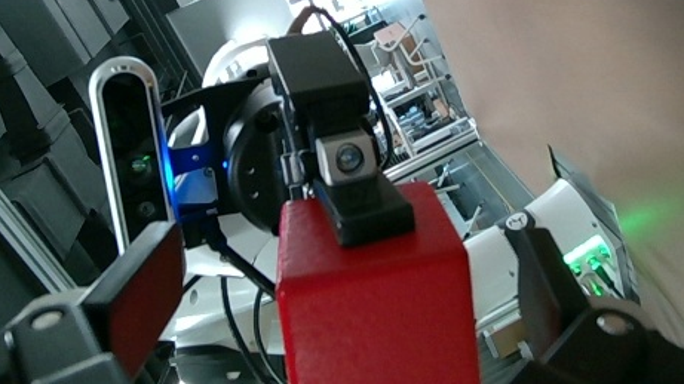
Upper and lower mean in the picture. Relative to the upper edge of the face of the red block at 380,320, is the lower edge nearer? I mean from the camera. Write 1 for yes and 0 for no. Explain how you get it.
Normal (right, down, forward): [0.06, 0.35, -0.93]
Result: 0
